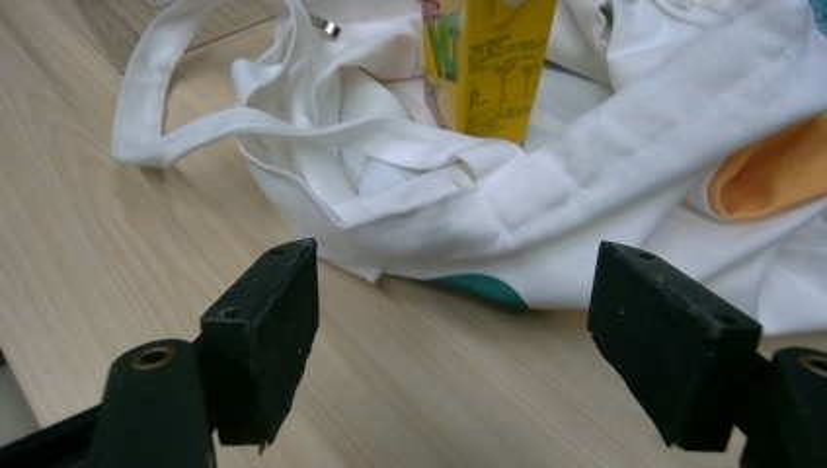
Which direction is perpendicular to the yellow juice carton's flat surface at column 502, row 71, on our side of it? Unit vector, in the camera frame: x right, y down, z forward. (0.30, 0.77, -0.56)
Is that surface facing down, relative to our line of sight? Yes
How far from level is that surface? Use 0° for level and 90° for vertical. 90 degrees
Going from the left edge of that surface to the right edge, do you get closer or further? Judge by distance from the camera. Further
